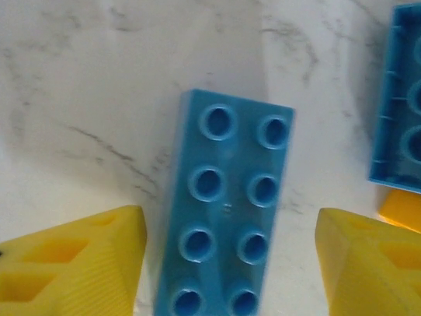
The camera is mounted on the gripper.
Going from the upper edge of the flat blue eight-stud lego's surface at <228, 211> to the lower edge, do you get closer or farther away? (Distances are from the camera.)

farther away

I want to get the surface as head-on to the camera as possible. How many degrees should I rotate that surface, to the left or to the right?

turn it to the left by 15 deg

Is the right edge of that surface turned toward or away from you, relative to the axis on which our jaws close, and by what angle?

away from me by 16 deg

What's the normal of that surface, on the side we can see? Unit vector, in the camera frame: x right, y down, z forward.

[0.20, 0.11, -0.97]

